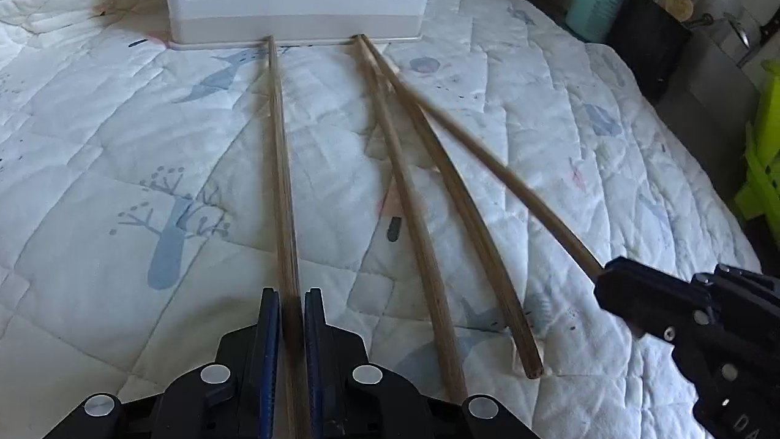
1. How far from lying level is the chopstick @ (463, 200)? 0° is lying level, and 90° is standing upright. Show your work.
Ends: upper (363, 33); lower (537, 377)
Axis, lower to upper (right, down, forward): x=-0.32, y=-0.82, z=0.48
Up: x=0.25, y=-0.56, z=-0.79
Result: 0 degrees
